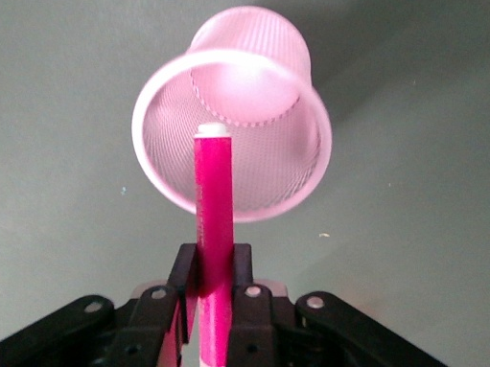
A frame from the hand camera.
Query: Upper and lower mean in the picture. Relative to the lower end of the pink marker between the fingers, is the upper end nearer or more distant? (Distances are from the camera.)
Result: nearer
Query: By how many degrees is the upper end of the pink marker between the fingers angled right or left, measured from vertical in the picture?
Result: left by 1°
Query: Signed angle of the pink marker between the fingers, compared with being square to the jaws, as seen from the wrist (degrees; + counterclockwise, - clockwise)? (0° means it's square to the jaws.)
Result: 0
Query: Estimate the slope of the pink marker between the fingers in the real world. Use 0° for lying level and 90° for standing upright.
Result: 28°
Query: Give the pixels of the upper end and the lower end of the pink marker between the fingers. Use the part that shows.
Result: column 212, row 123 and column 218, row 366
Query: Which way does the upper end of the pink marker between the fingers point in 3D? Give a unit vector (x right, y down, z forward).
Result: (-0.02, -0.98, -0.18)
